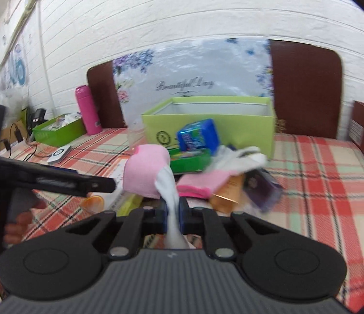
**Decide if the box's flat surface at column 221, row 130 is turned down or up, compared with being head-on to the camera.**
down

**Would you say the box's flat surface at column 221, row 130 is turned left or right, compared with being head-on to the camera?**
left

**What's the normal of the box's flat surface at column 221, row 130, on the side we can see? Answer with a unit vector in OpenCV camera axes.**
[-0.38, 0.51, -0.77]

